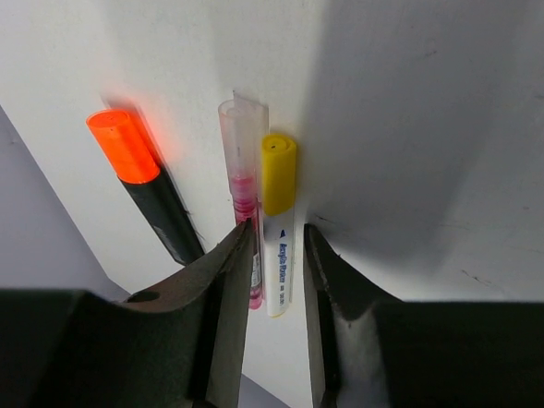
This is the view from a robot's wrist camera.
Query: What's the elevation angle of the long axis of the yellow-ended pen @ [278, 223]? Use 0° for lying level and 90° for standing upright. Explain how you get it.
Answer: Ends: lower [278, 316]; upper [278, 134]
Axis, upper to lower (right, down, forward): x=0.01, y=0.68, z=0.73
Up: x=-0.55, y=0.63, z=-0.55
Result: 1°
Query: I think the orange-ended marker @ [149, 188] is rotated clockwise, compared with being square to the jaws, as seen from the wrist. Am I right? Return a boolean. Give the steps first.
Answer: Ends: upper [103, 110]; lower [192, 261]
Axis, lower to upper (right, down, forward): x=-0.22, y=-0.72, z=-0.66
Fingers: x=0.05, y=-0.80, z=0.60
Result: false
